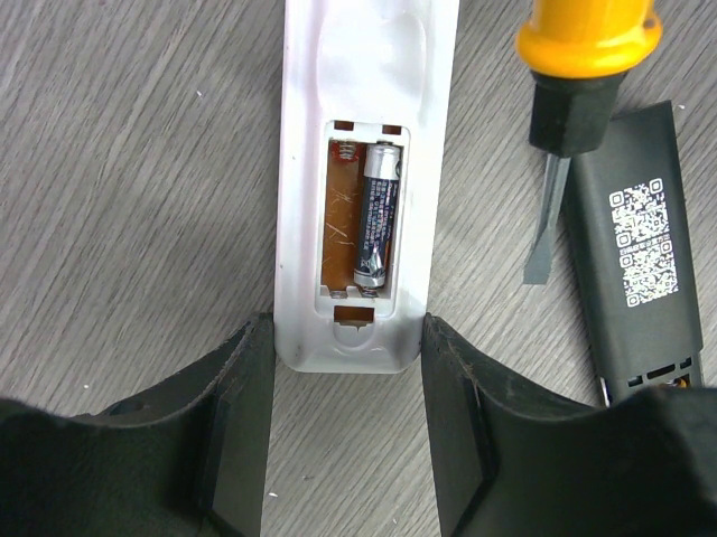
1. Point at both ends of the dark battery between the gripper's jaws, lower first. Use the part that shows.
x=367, y=288 and x=385, y=144
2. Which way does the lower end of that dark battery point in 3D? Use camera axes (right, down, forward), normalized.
x=-0.12, y=0.97, z=0.21
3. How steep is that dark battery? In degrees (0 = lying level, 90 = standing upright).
1 deg
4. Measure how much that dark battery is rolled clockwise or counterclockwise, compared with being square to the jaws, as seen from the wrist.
8 deg clockwise
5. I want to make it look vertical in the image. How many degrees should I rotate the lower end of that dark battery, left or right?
turn it 7 deg right
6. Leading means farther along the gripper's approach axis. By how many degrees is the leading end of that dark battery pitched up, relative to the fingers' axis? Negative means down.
52
